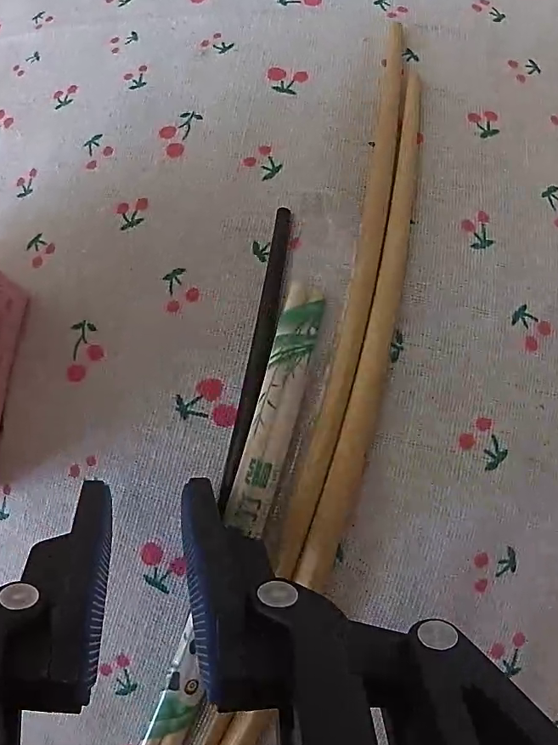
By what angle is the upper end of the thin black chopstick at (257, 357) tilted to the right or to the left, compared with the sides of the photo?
12 degrees to the right
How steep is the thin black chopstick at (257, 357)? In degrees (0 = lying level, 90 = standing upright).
1 degree
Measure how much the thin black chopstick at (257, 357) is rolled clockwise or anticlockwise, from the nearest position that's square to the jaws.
15 degrees clockwise
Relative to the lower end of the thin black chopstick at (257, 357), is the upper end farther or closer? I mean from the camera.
farther
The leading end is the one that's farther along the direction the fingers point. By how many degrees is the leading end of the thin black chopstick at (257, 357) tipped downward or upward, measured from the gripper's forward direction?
66 degrees upward
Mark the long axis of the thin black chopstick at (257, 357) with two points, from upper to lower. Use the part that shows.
(287, 208) and (222, 505)
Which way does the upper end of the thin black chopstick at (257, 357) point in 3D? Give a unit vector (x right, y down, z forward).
(0.21, -0.96, 0.19)
